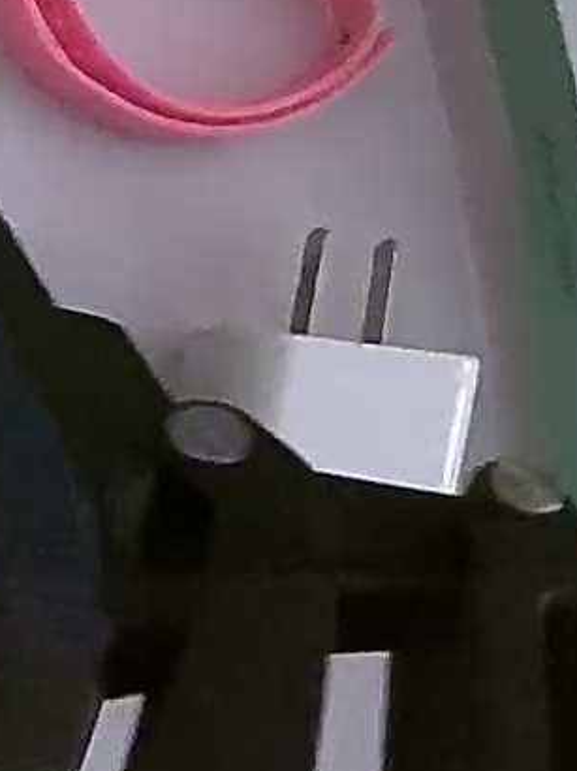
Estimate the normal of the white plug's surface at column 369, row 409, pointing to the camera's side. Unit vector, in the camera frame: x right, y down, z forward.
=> (0.46, 0.07, -0.89)
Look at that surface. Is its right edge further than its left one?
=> yes
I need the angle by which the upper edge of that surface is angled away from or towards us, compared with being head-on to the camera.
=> 6 degrees towards
